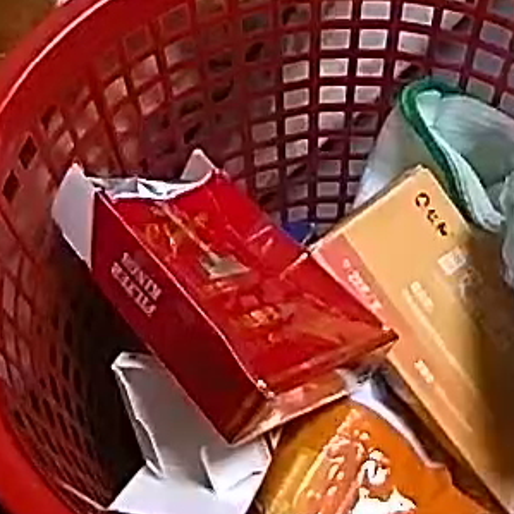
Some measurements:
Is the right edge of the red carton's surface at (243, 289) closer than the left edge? No
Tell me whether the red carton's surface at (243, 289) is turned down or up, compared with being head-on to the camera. Up
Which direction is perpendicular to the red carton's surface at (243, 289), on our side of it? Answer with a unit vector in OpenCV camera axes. [0.42, -0.71, -0.57]
